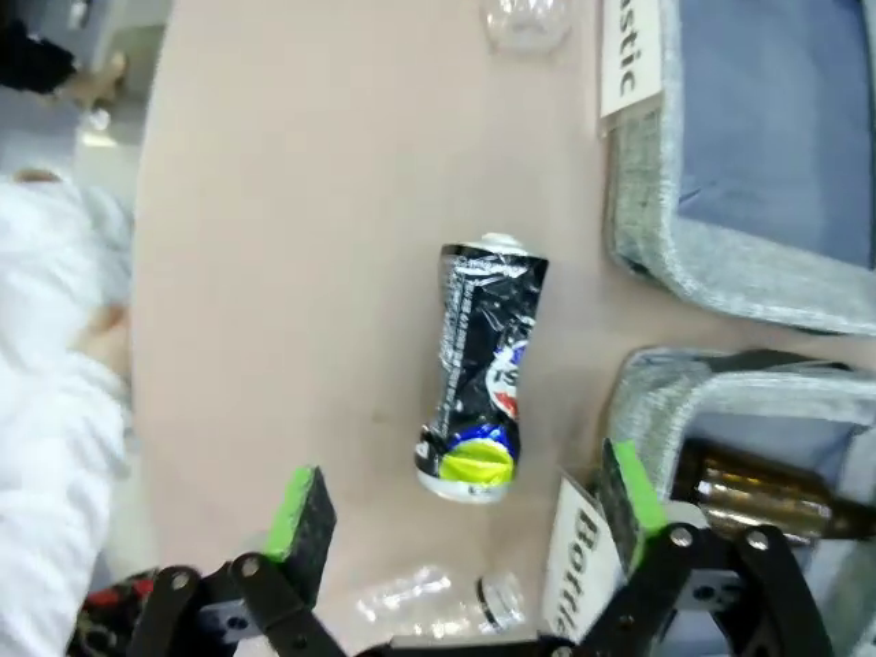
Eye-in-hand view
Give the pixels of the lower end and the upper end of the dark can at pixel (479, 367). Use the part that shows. (463, 501) and (493, 234)
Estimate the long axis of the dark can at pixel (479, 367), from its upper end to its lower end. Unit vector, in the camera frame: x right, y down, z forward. (-0.09, 0.98, 0.17)
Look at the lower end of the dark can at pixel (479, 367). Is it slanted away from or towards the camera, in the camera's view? Away.
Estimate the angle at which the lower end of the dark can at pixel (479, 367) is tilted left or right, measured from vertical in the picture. Left by 6 degrees.
